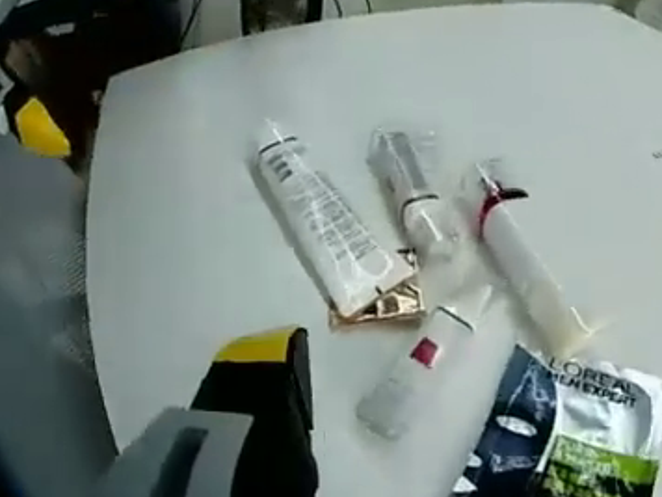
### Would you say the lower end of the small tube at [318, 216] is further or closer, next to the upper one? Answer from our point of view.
closer

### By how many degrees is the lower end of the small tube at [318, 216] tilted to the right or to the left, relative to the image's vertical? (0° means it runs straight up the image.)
to the right by 33 degrees

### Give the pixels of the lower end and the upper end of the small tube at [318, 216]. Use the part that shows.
[379, 302] and [264, 126]

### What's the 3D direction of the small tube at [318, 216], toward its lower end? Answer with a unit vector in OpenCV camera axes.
x=0.52, y=0.74, z=-0.44

